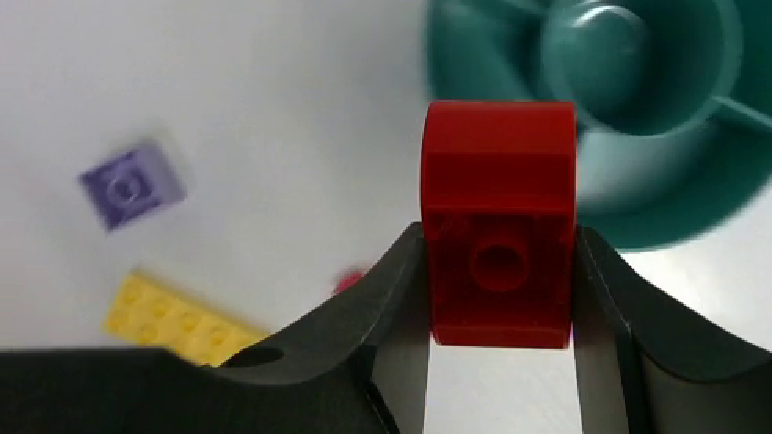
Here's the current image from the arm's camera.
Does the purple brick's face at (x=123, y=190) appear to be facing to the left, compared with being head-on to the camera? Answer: Yes
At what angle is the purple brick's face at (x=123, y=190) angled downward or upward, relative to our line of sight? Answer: Downward by 8°
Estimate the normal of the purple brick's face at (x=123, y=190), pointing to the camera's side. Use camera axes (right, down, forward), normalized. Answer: (-0.10, 0.17, -0.98)
